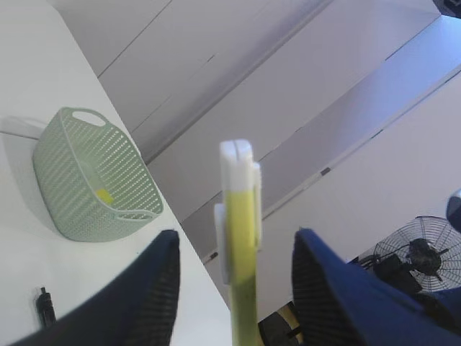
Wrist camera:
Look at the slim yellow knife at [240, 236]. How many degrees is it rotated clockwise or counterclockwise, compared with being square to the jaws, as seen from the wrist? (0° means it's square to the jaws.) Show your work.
Ends: upper [240, 140]; lower [241, 345]
Axis, lower to upper (right, down, forward): [-0.01, -0.94, -0.33]
Fingers: [0.01, -0.39, 0.92]
Result: CCW by 1 degree

